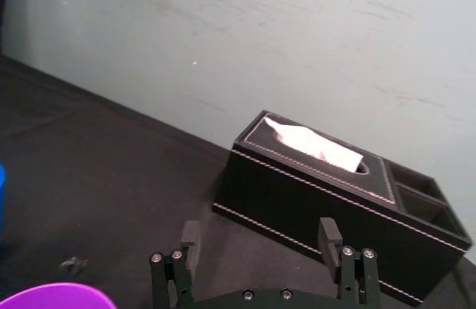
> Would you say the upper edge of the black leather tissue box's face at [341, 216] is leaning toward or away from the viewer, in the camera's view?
Toward the viewer
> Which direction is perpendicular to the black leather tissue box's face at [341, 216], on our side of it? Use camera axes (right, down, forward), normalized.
(-0.33, 0.40, -0.86)
